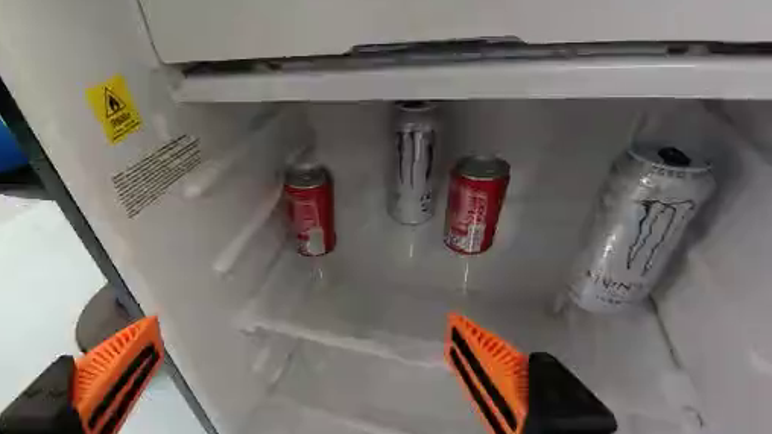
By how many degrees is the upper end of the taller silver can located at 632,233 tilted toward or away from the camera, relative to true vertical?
away by 3 deg
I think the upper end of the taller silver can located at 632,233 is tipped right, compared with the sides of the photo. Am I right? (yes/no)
yes
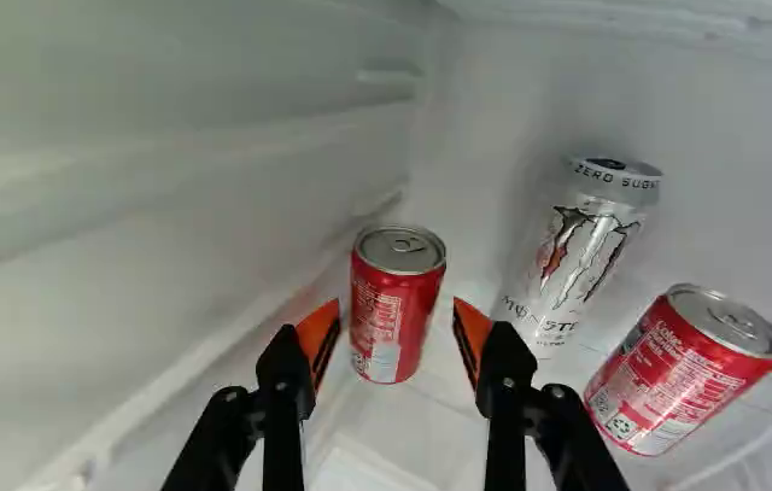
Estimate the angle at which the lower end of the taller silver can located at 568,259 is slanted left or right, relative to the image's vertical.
left by 30 deg
